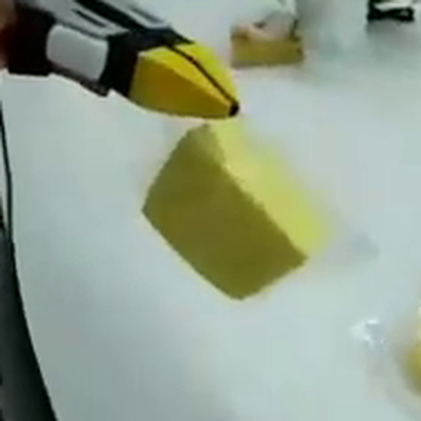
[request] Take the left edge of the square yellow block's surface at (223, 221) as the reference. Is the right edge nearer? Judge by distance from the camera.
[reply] Yes
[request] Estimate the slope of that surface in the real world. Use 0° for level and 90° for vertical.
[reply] 73°
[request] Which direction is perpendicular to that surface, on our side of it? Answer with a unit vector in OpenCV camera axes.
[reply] [-0.52, 0.39, -0.76]
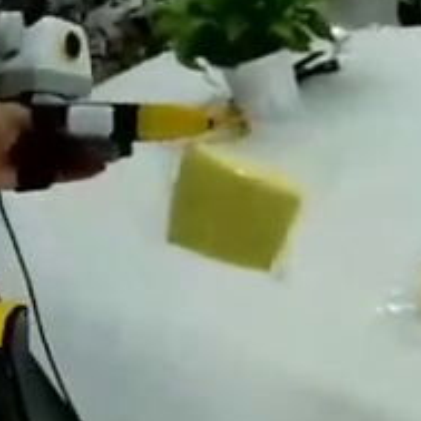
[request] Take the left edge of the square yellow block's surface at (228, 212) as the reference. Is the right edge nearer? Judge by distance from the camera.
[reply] Yes
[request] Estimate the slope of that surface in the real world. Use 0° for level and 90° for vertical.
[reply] 66°
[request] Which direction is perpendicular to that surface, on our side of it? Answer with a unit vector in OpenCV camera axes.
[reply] [-0.28, 0.17, -0.95]
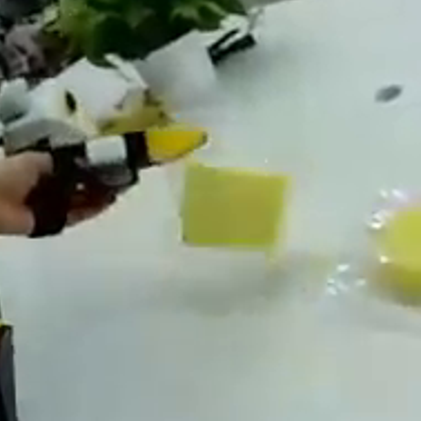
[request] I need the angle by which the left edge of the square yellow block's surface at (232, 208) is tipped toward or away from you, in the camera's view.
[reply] Away from me by 3°
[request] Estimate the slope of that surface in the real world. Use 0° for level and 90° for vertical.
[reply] 57°
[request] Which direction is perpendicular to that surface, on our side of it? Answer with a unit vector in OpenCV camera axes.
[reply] [-0.11, 0.05, -0.99]
